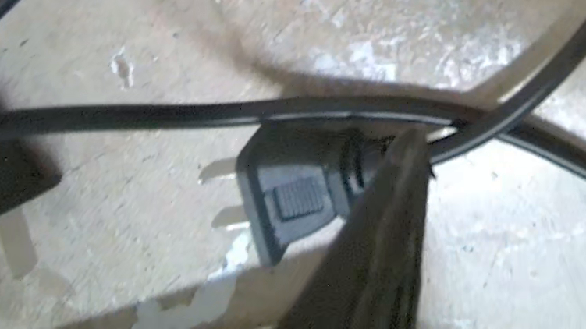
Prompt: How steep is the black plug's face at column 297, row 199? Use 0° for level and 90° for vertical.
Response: 6°

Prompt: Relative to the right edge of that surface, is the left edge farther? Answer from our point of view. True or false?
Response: true

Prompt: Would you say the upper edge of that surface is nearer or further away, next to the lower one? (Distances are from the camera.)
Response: nearer

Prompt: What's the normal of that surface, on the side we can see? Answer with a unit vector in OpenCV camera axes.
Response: [-0.45, 0.60, -0.66]

